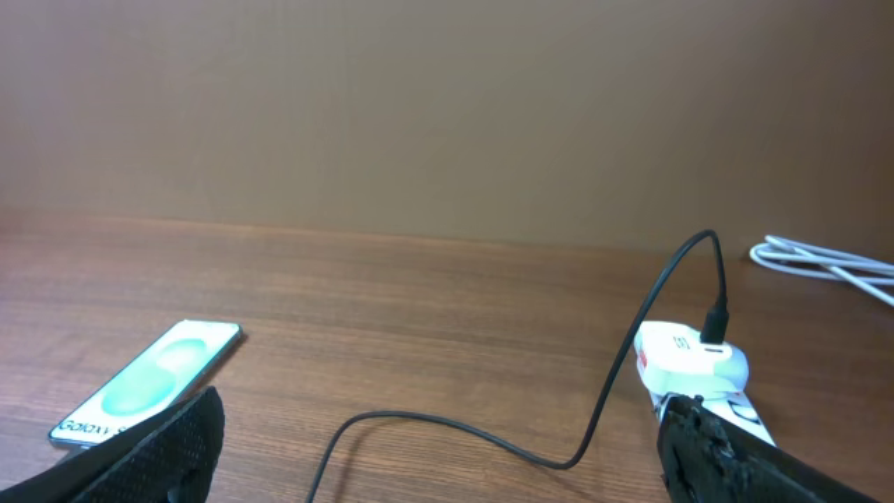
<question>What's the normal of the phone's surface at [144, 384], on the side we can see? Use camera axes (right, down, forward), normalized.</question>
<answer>x=-0.01, y=-0.90, z=-0.43</answer>
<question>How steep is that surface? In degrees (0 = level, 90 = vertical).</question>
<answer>1 deg</answer>
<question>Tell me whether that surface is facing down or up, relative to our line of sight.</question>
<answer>up</answer>
